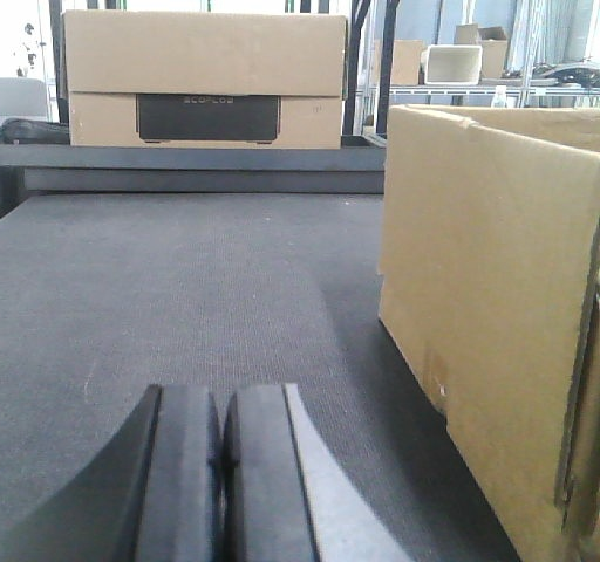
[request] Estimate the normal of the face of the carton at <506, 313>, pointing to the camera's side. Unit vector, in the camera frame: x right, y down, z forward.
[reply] x=-0.99, y=0.04, z=-0.11
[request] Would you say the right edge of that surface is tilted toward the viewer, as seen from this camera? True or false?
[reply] true
